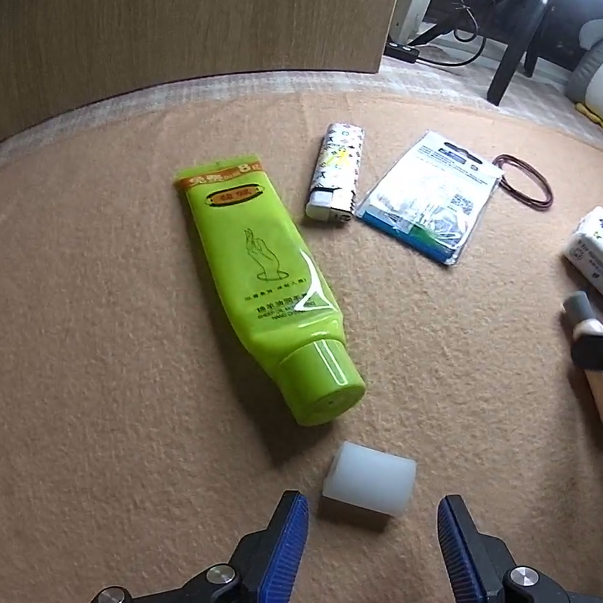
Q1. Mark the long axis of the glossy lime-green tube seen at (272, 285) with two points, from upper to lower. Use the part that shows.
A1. (213, 154) and (336, 416)

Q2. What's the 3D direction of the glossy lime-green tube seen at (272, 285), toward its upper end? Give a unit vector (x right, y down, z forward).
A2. [-0.38, -0.73, 0.56]

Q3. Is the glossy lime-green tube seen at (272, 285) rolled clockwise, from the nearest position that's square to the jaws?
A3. no

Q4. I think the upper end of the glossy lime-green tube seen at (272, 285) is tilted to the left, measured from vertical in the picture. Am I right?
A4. yes

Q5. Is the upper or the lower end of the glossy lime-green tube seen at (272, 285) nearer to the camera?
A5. the lower end

